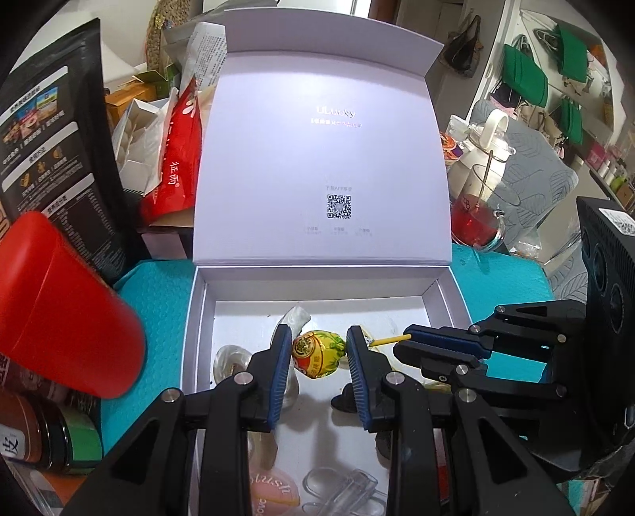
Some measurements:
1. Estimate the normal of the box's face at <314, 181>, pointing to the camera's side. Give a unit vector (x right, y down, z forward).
[0.16, -0.02, -0.99]
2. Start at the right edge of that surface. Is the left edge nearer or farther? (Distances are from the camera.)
nearer
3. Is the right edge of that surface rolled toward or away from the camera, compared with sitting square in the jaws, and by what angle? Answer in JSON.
{"direction": "away", "degrees": 8}
